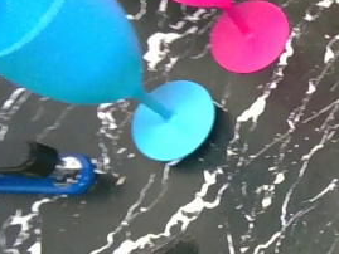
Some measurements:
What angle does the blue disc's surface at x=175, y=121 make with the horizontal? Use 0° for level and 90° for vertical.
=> 4 deg
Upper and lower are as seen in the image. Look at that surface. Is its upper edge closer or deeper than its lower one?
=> deeper
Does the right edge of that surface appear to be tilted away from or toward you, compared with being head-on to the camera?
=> toward me
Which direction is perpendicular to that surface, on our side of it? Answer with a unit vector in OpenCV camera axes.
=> (-0.54, -0.31, -0.78)
